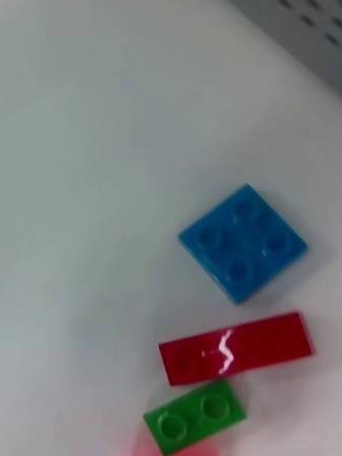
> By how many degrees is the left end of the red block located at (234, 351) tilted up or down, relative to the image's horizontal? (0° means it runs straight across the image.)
Down by 13°
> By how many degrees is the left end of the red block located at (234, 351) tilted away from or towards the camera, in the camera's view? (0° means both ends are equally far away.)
0°
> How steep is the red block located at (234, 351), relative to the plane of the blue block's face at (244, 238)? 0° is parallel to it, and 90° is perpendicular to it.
3°
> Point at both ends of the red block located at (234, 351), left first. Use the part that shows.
(164, 367) and (307, 333)
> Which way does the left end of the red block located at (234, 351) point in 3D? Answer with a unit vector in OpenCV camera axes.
[-0.96, 0.30, 0.02]
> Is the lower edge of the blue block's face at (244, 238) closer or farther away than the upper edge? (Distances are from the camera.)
Closer
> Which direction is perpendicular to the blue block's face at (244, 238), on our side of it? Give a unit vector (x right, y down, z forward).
[-0.04, -0.22, -0.98]
